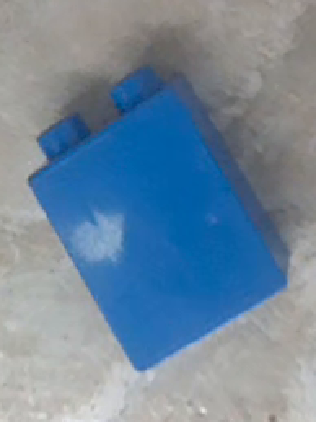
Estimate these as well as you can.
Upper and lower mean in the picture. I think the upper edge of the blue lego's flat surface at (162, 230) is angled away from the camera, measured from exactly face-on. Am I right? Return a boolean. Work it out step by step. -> Normal (right, down, forward): x=-0.16, y=0.27, z=-0.95
Result: false
